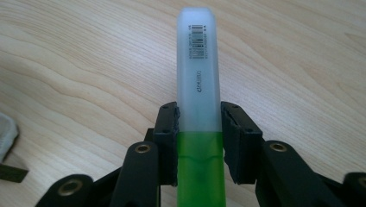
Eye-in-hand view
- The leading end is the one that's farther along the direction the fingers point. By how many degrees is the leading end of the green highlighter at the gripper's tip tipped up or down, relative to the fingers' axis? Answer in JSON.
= {"direction": "up", "degrees": 58}
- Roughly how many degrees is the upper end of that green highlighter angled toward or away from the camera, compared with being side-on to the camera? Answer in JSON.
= {"direction": "away", "degrees": 17}
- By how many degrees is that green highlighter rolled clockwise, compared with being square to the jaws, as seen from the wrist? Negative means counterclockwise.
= -3
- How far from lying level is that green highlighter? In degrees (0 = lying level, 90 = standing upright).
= 4 deg.
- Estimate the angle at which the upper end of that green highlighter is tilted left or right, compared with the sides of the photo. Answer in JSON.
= {"direction": "left", "degrees": 3}
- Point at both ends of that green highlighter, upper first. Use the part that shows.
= x=191, y=7 and x=203, y=206
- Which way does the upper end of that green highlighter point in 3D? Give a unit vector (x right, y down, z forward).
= (-0.04, -0.97, 0.25)
